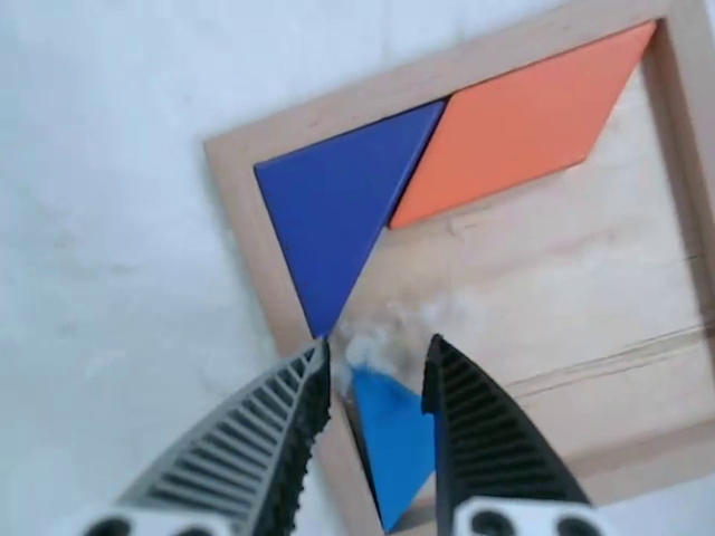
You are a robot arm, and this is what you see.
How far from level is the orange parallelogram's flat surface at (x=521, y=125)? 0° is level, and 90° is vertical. 4°.
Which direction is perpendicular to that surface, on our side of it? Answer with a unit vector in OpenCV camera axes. x=0.07, y=0.22, z=-0.97
